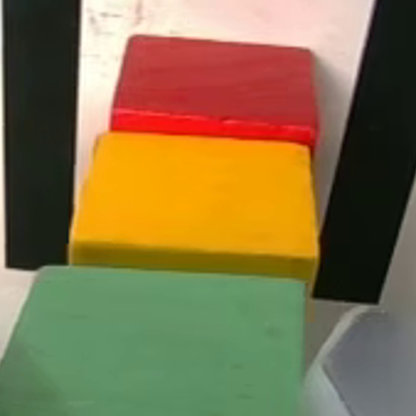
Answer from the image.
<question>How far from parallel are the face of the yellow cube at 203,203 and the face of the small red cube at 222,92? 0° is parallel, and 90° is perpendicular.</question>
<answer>3°</answer>
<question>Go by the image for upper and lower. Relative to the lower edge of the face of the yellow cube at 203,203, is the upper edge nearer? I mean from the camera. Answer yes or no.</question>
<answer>no</answer>
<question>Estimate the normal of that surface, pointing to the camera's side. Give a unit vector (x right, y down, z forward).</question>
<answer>(0.09, -0.87, -0.48)</answer>
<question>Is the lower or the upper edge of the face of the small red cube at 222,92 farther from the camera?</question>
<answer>the upper edge</answer>
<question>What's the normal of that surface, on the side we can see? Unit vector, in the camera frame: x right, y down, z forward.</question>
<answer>(0.13, -0.85, -0.50)</answer>
